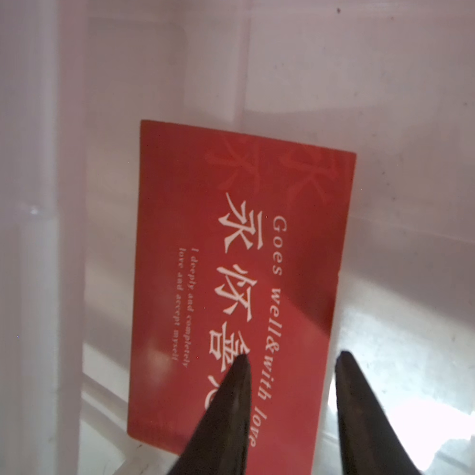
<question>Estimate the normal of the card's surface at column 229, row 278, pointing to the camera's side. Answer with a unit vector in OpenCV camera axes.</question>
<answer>[-0.43, 0.24, -0.87]</answer>
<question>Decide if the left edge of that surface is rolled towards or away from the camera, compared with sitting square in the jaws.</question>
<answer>Away</answer>
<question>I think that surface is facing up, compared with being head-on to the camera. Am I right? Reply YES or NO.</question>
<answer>NO</answer>
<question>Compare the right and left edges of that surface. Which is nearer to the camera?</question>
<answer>Right</answer>
